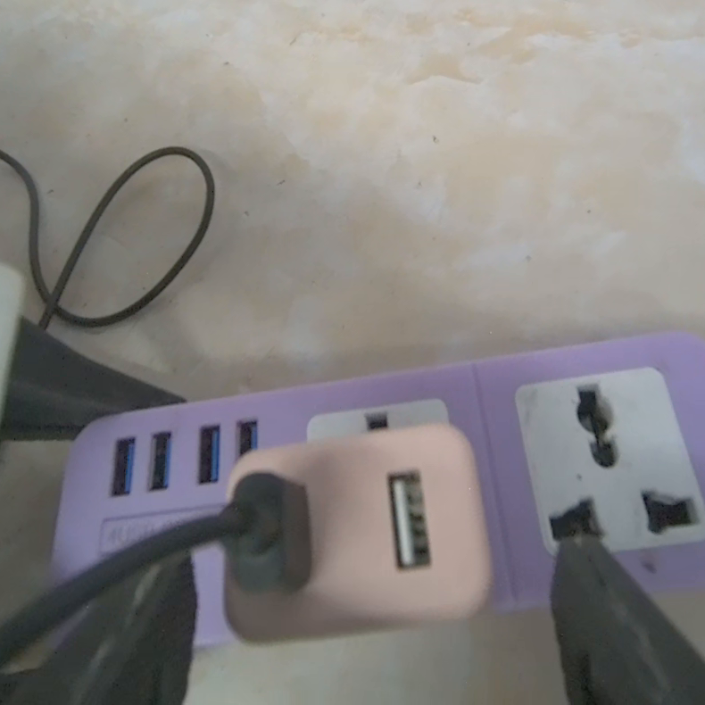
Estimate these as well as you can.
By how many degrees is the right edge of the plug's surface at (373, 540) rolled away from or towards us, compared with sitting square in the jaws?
Towards by 3°.

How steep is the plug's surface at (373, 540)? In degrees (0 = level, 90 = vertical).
7°.

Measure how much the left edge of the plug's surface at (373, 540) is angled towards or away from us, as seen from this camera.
Away by 3°.

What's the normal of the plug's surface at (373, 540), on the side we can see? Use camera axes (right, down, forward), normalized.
x=-0.08, y=-0.23, z=-0.97

